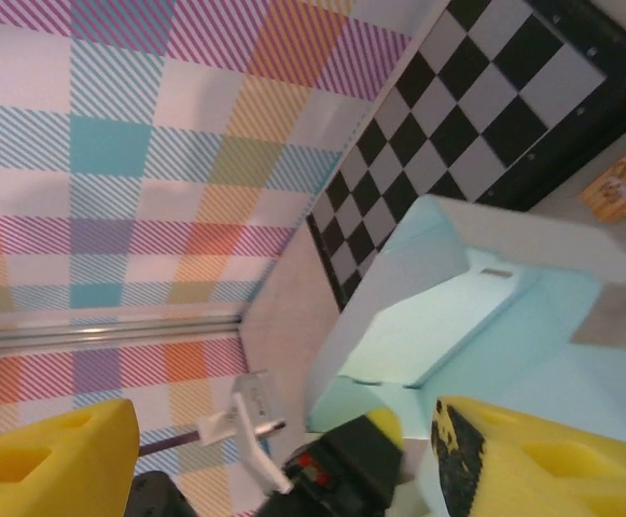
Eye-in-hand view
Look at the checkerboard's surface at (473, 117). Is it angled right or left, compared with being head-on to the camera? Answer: Left.
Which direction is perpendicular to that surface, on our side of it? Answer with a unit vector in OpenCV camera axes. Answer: x=-0.85, y=0.01, z=-0.52
